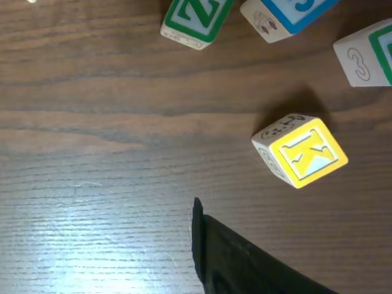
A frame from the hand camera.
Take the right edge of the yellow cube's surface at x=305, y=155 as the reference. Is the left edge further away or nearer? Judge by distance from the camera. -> nearer
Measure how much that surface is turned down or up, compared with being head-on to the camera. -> 12° down
